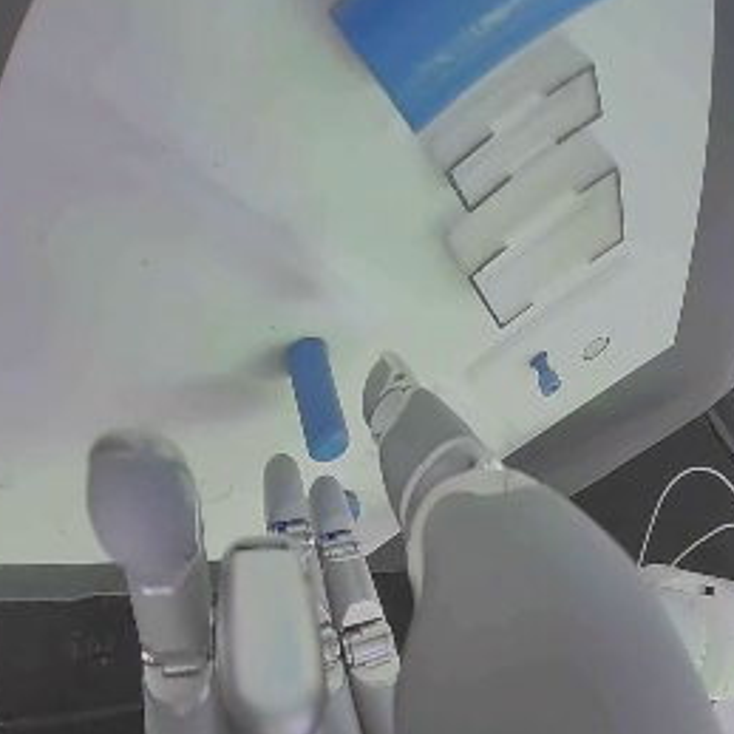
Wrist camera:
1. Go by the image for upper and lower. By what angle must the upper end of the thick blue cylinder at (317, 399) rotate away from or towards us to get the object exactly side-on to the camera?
turn it towards us by 37°
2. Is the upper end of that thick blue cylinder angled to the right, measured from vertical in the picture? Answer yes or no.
no
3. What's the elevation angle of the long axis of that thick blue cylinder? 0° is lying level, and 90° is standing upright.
86°
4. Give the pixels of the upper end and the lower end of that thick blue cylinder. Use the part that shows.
(302, 338) and (333, 459)
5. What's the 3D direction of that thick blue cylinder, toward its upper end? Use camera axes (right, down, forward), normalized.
x=-0.30, y=-0.73, z=0.61
